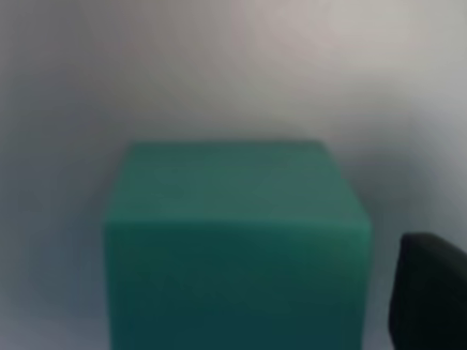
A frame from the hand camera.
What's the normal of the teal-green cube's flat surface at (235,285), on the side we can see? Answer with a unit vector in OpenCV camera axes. (0.05, 0.33, -0.94)
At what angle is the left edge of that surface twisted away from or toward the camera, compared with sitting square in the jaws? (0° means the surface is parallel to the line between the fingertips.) Away by 5°.
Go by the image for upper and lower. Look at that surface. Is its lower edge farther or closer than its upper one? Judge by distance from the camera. Farther.
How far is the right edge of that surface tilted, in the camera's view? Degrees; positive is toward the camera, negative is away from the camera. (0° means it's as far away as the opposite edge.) -3
